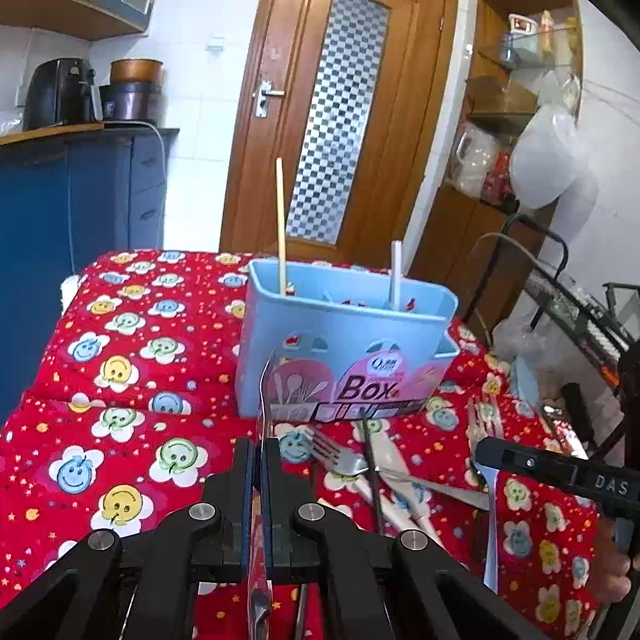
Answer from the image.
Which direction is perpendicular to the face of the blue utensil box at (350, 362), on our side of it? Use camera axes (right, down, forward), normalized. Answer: [0.28, 0.53, -0.80]
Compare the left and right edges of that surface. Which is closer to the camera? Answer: Left.
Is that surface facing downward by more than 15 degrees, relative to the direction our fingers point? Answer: Yes.
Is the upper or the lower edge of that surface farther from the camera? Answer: Lower.
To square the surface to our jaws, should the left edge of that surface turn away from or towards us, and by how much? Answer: Turn it 8 degrees away from us.
